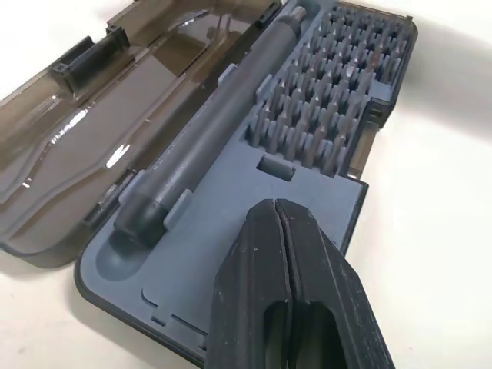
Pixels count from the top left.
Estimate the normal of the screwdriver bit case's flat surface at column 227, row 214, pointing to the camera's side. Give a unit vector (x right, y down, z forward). [0.01, -0.53, -0.85]
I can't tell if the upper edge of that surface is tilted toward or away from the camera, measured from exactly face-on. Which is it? away from the camera
